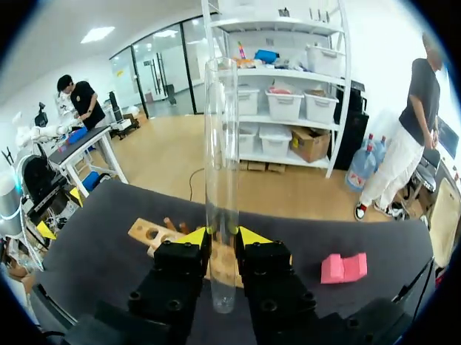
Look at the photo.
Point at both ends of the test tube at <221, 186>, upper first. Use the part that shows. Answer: <221, 57> and <224, 312>
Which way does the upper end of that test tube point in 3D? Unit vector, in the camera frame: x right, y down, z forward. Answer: x=-0.01, y=-1.00, z=0.03
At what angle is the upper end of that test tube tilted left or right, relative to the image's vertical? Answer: left by 1°
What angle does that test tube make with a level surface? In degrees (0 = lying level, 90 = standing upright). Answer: 50°
